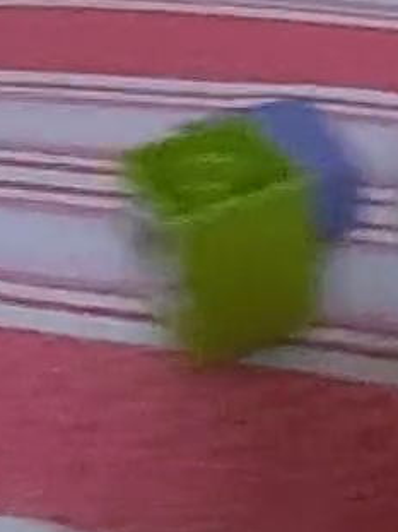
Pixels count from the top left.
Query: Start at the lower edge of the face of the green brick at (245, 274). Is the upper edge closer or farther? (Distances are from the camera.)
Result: closer
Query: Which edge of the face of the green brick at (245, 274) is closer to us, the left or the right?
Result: the left edge
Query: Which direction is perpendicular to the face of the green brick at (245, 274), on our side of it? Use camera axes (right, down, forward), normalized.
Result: (0.37, 0.50, -0.79)
